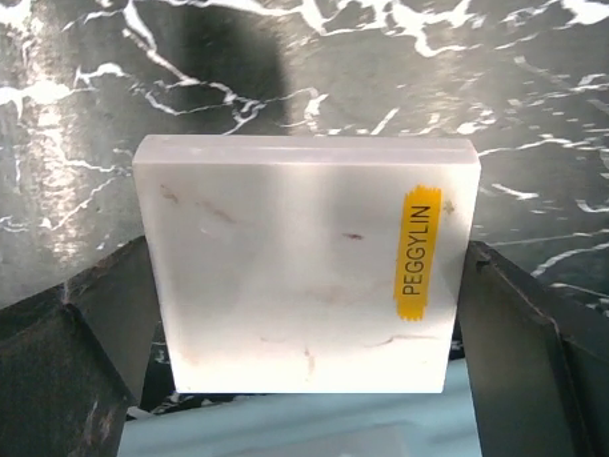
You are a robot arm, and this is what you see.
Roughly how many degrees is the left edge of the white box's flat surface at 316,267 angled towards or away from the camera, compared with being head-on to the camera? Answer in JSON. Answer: {"direction": "none", "degrees": 0}
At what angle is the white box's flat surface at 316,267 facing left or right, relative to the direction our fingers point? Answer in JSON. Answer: {"direction": "right", "degrees": 1}
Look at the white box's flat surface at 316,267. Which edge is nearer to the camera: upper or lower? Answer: Upper.
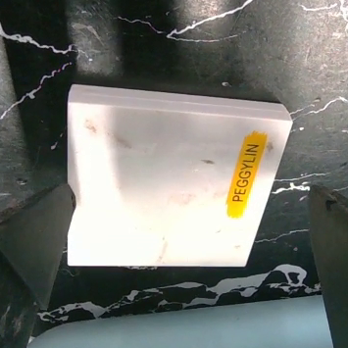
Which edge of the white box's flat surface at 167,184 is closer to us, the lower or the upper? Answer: Upper.
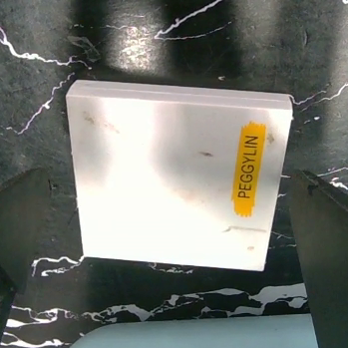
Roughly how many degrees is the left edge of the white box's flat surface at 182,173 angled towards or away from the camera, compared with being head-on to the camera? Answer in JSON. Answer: {"direction": "away", "degrees": 6}
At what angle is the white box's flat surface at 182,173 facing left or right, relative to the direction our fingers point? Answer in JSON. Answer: {"direction": "left", "degrees": 5}
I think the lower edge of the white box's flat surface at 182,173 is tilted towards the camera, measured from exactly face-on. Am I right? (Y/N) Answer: N
